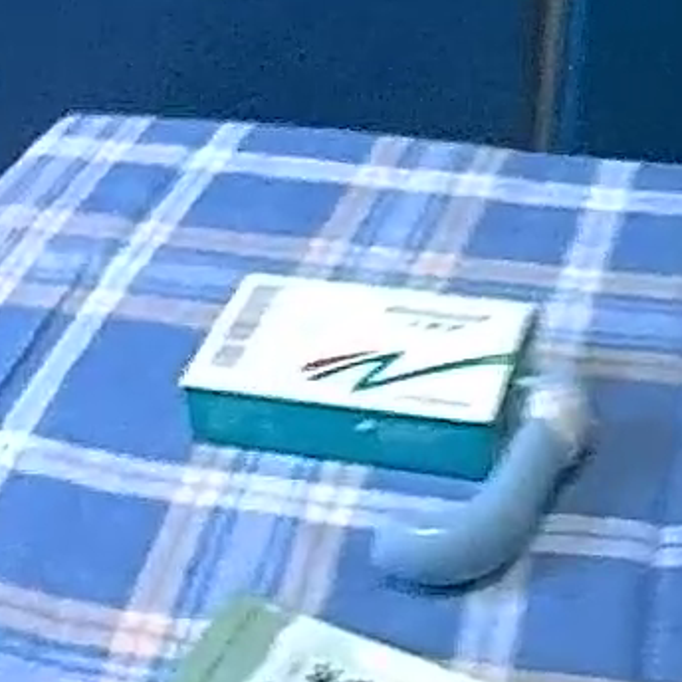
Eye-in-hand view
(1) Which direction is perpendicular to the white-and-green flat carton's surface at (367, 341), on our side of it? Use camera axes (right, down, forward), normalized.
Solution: [-0.13, -0.78, -0.61]
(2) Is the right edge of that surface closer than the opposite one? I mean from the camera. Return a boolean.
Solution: True
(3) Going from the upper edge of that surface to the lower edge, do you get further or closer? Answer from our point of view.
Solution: Closer
